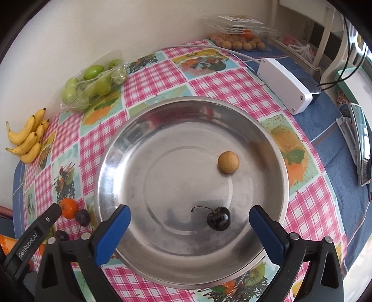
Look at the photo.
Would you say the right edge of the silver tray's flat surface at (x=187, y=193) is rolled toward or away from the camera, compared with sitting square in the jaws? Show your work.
Normal (right, down, forward): x=-0.16, y=-0.39, z=-0.91
Line between the fingertips: x=1.00, y=0.00, z=-0.02
Result: Toward

